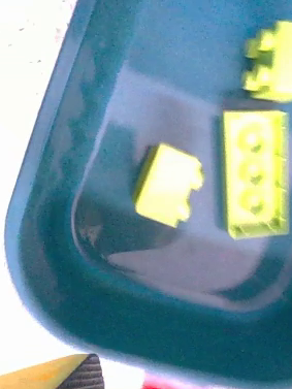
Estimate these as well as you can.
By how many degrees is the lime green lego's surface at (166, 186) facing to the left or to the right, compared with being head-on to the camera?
8° right

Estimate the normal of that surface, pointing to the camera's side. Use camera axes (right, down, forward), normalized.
(0.09, 0.09, -0.99)

